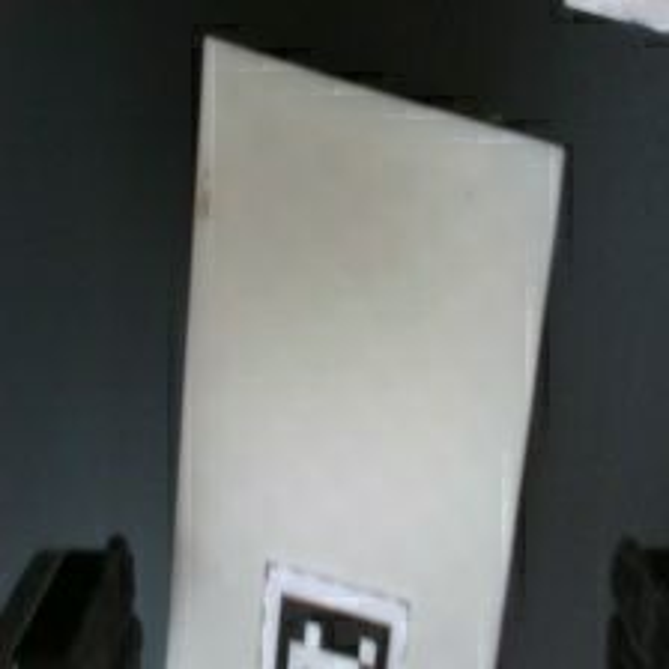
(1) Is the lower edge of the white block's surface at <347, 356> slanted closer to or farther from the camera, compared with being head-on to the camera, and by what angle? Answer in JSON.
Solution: {"direction": "farther", "degrees": 11}
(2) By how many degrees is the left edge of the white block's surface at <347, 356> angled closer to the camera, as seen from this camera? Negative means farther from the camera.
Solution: 0
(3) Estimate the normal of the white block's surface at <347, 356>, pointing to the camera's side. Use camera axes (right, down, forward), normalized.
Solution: x=-0.03, y=0.17, z=-0.99
